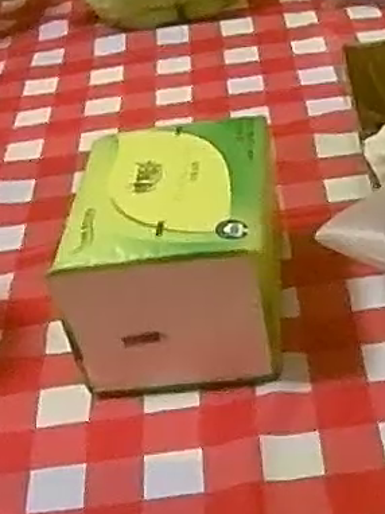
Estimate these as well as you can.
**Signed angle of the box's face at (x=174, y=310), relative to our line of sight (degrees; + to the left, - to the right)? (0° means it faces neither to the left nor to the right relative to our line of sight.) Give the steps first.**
Normal (right, down, forward): x=-0.07, y=0.57, z=-0.82
Result: 6

